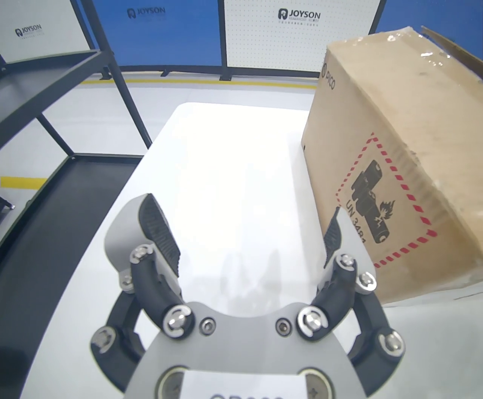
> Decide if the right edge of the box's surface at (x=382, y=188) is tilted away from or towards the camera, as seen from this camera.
towards the camera
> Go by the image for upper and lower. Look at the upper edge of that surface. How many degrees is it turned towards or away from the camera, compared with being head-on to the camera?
0 degrees
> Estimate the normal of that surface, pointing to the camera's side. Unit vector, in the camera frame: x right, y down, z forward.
x=-1.00, y=0.02, z=0.05
